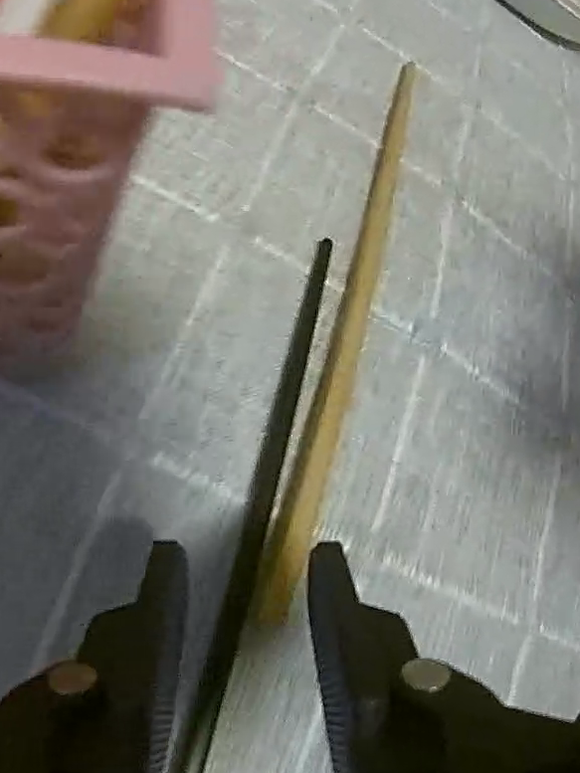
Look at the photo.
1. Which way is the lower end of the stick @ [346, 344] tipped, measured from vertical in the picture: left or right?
left
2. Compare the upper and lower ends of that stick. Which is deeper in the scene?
upper
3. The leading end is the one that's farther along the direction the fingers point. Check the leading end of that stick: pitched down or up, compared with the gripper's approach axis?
up
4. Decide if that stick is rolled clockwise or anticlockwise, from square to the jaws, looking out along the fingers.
clockwise
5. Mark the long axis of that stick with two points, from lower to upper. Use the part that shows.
[268, 624] and [410, 63]
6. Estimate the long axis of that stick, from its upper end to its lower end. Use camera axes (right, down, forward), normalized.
(-0.26, 0.86, -0.45)
